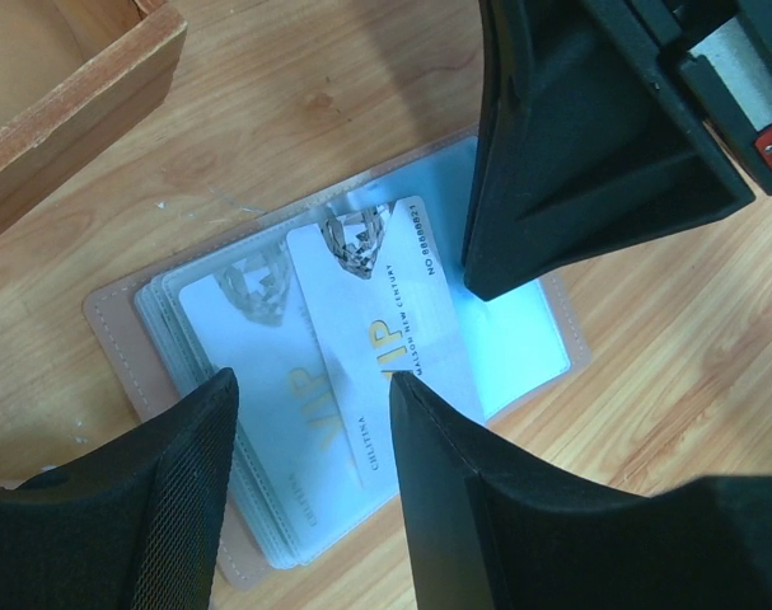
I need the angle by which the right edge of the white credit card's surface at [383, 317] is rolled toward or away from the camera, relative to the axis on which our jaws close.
Away from the camera by 25°.
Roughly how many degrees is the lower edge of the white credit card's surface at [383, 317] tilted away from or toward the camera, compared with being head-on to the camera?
Toward the camera by 2°.
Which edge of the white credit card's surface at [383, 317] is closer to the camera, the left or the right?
The left edge.
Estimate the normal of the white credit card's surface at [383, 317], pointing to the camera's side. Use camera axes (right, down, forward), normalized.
x=0.53, y=-0.05, z=-0.84
